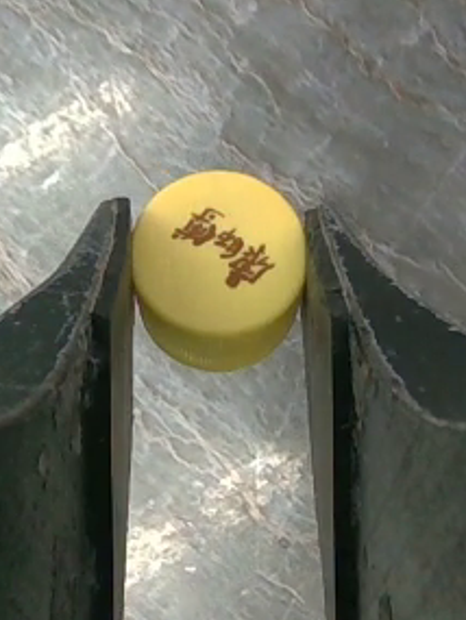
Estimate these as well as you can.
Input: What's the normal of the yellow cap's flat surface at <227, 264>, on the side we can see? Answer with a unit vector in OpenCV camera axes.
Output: x=0.01, y=-0.36, z=-0.93
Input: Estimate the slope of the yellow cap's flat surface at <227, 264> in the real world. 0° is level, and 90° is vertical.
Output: 31°
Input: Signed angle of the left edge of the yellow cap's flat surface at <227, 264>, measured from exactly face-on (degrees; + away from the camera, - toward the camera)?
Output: -1
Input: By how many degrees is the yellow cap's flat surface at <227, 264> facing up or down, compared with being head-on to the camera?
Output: 24° up
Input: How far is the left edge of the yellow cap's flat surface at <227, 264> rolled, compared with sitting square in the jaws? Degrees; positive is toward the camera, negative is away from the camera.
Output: 1
